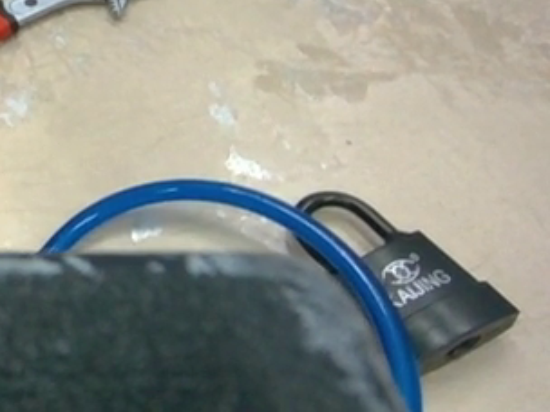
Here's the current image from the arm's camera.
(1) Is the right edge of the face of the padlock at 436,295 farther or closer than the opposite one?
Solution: farther
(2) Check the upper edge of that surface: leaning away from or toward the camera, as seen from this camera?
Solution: away
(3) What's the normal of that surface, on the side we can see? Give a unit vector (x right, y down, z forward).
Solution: (0.11, -0.51, -0.85)
